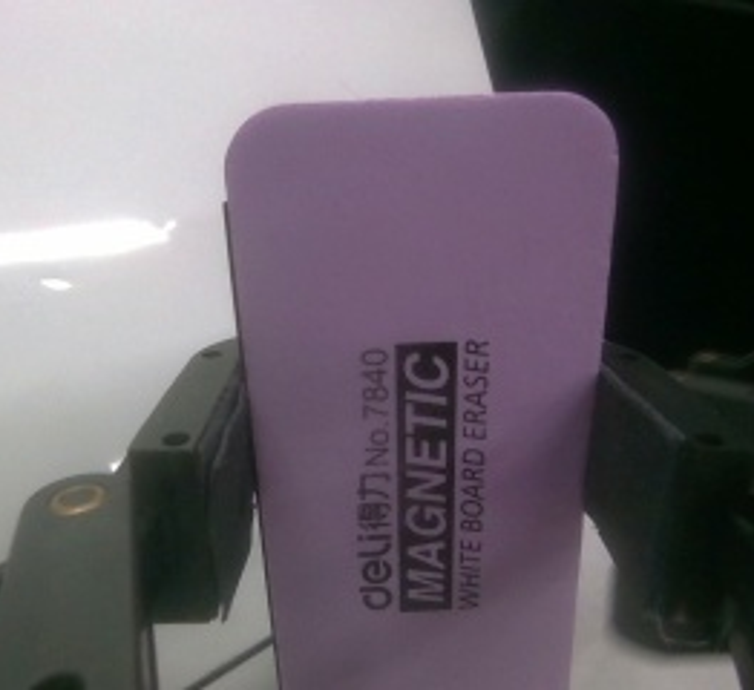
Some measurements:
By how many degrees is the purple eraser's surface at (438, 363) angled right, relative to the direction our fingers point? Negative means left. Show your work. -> Normal (right, down, forward): [0.05, 0.18, -0.98]
Fingers: [-0.03, -0.30, 0.95]
Result: 1
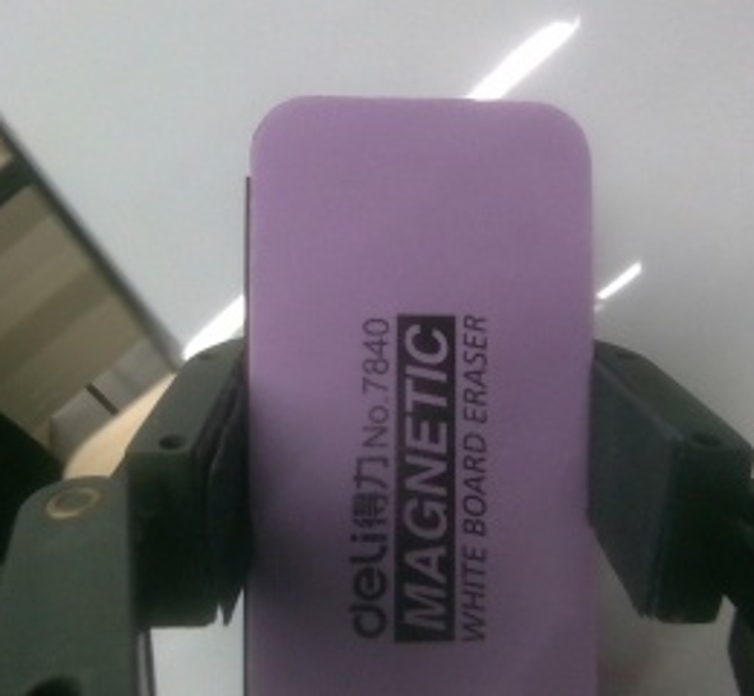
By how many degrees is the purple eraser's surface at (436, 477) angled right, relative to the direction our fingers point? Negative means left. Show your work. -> Normal (right, down, forward): [-0.01, 0.01, -1.00]
Fingers: [-0.04, -0.30, 0.95]
Result: -3
